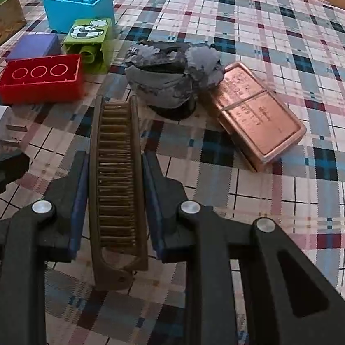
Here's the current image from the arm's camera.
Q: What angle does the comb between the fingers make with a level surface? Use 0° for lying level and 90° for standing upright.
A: 1 deg
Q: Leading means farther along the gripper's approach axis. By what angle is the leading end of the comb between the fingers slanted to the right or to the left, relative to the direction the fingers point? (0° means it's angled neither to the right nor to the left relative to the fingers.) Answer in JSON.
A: {"direction": "left", "degrees": 1}
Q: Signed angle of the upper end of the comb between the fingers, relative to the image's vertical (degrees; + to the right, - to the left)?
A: -1
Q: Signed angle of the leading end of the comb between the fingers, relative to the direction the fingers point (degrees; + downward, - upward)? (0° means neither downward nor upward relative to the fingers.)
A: -32
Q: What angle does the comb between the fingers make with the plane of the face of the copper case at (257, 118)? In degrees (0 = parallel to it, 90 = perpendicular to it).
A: 1 deg
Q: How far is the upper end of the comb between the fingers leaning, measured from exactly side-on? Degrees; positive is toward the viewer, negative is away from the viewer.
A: -23
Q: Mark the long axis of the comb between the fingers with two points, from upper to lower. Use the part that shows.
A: (115, 95) and (119, 291)
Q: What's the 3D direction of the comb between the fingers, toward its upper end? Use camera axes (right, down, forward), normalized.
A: (-0.14, -0.90, 0.40)
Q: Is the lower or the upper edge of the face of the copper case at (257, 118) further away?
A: Upper
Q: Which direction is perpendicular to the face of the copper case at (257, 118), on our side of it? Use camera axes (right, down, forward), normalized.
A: (-0.01, -0.38, -0.92)
